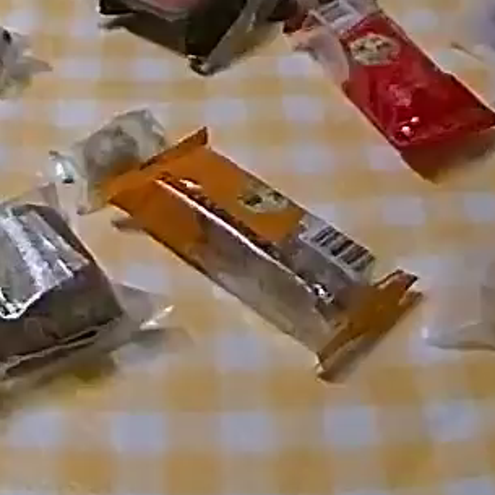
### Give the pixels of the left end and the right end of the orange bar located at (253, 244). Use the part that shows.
(120, 144) and (389, 339)

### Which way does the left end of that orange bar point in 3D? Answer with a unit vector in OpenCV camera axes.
x=-0.74, y=-0.55, z=0.39

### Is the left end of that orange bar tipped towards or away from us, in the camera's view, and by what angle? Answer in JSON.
{"direction": "away", "degrees": 24}

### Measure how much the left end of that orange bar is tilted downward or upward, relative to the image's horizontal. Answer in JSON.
{"direction": "up", "degrees": 36}

